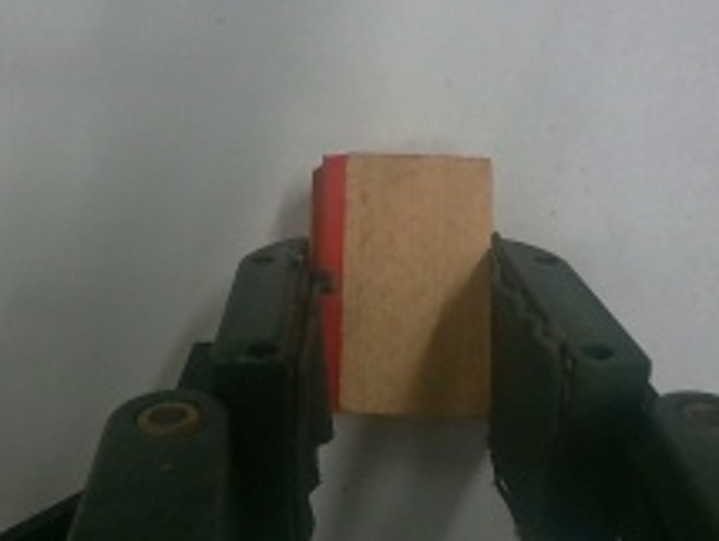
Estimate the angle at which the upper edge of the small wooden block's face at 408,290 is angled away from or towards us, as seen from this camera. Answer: away from us by 3°
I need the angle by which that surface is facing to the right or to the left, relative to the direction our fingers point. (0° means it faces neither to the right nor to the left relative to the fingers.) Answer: to the right by 2°
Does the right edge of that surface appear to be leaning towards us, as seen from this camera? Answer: no
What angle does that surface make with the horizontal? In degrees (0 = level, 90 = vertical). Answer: 6°
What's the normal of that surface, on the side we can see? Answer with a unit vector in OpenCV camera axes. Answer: (0.07, -0.07, -0.99)
